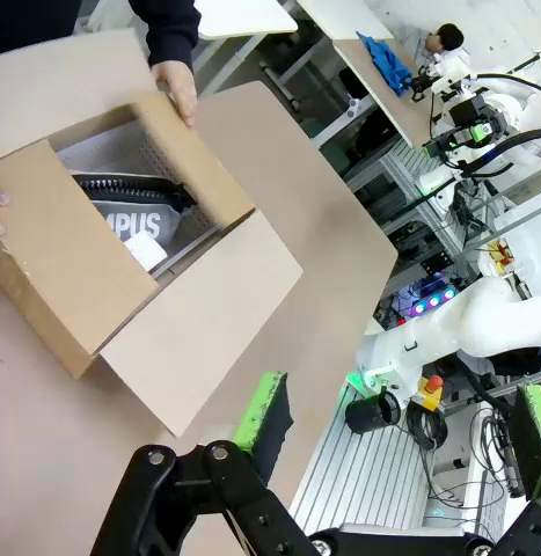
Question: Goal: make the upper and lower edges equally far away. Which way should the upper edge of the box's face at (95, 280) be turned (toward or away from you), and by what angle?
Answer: turn it 26° toward me

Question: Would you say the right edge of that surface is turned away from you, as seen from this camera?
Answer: yes

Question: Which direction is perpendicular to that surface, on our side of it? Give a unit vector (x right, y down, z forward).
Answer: (0.61, -0.42, -0.67)

